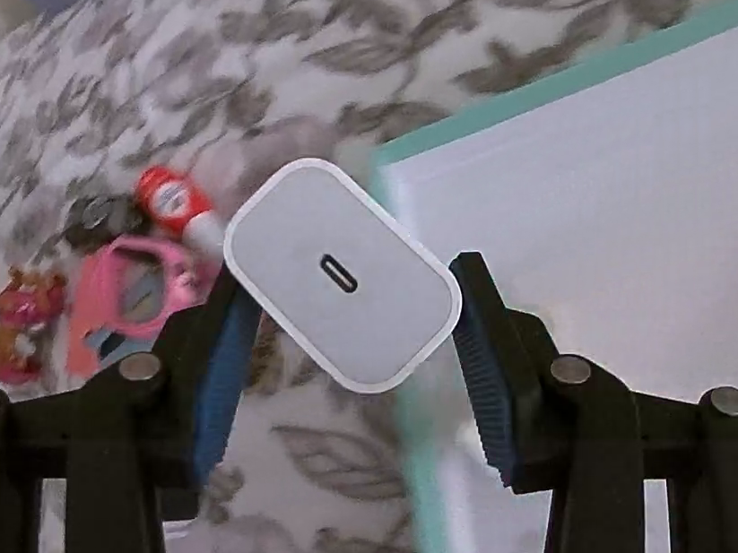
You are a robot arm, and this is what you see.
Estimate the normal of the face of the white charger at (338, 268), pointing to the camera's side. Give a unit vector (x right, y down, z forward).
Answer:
[-0.08, 0.03, -1.00]
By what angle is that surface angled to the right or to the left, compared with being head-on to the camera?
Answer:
left by 8 degrees
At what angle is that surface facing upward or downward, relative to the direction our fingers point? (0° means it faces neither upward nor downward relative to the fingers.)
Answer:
up by 30 degrees
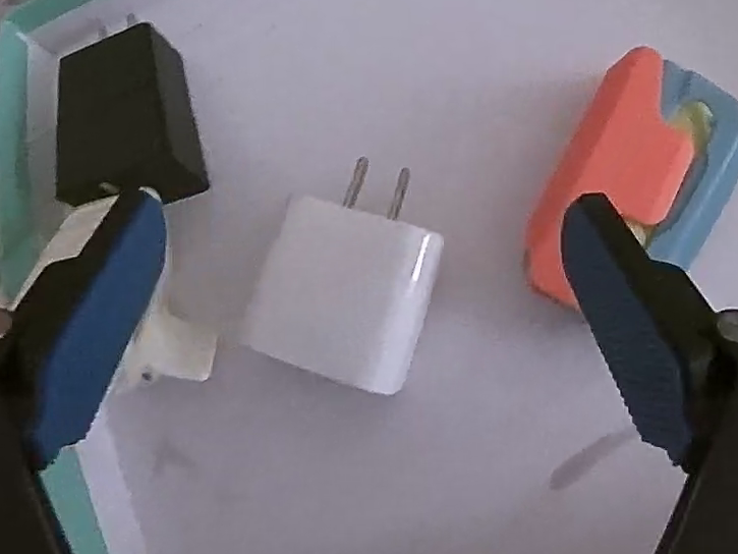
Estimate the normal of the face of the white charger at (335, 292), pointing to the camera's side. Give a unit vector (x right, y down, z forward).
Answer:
[-0.18, -0.08, -0.98]
